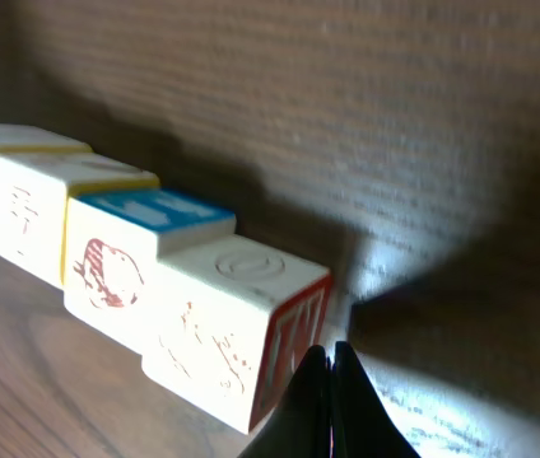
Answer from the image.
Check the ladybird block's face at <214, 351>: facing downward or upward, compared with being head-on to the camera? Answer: Downward
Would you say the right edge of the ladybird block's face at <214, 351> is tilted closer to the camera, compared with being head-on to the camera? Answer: Yes
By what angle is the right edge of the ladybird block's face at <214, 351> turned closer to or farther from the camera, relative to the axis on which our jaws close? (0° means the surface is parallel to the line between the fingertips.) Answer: 23° closer to the camera
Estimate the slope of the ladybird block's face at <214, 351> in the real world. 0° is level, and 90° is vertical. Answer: 4°
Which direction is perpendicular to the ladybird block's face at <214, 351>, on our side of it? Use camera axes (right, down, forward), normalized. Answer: (-0.51, 0.10, -0.85)
